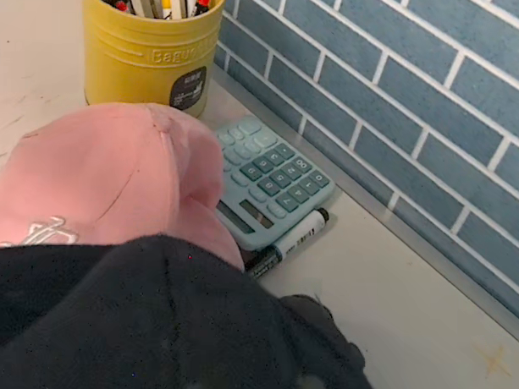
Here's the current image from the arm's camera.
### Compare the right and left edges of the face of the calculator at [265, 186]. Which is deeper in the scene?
Right.

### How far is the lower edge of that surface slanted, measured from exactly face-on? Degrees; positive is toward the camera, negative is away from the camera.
48

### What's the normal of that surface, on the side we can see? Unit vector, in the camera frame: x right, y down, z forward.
[0.27, -0.71, -0.66]

